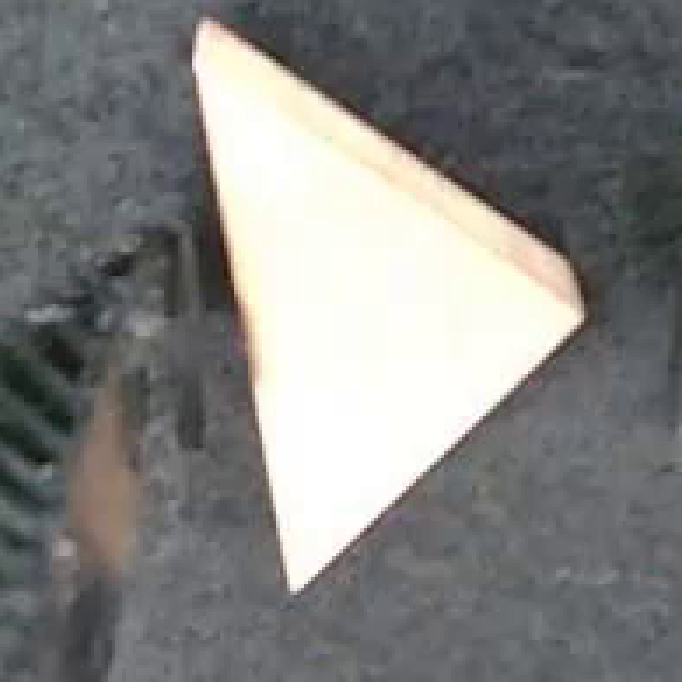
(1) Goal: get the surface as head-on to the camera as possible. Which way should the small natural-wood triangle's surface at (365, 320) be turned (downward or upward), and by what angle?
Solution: Turn it 33° upward.
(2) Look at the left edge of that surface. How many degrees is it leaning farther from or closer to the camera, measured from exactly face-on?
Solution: 1° closer to the camera.
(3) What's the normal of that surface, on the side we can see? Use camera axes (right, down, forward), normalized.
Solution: x=0.00, y=0.56, z=-0.83
